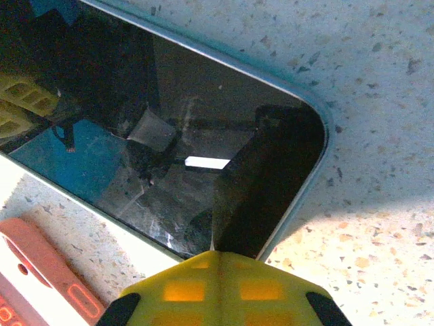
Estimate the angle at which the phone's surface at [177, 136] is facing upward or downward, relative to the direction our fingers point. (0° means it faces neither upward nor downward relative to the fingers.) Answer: up by 8°
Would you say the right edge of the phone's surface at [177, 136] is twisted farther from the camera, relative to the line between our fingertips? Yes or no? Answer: no
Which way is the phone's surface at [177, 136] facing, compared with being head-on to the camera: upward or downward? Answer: down
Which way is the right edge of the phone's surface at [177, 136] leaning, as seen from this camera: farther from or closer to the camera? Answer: closer
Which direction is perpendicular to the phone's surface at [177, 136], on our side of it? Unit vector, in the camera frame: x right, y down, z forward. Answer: x=-0.36, y=0.30, z=-0.88
